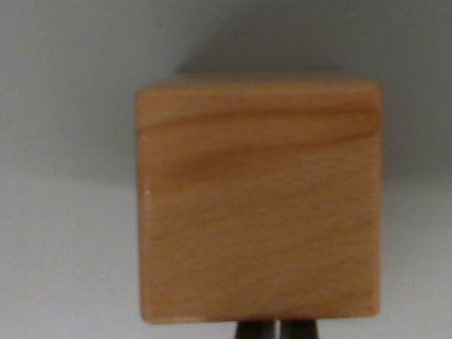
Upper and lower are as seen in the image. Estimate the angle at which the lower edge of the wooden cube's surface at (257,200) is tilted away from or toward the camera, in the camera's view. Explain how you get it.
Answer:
Normal (right, down, forward): x=-0.06, y=0.21, z=-0.98
Result: Away from the camera by 15 degrees
